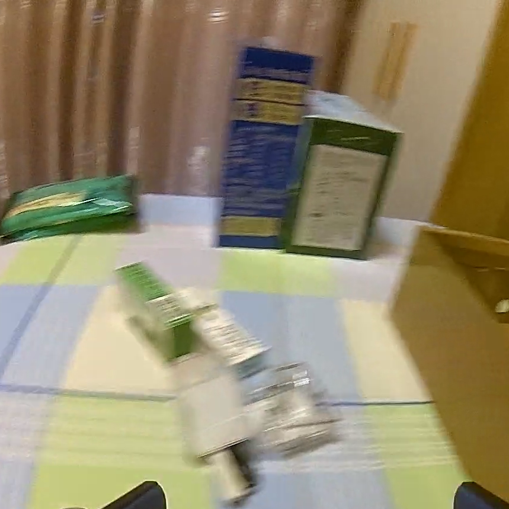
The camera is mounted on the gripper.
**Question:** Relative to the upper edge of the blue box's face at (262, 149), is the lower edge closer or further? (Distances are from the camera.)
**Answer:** Further.

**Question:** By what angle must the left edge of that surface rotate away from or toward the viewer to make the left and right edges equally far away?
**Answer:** Turn it 6 deg away from the viewer.

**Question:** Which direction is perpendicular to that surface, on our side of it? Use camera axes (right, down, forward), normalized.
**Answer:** (0.10, 0.49, -0.86)

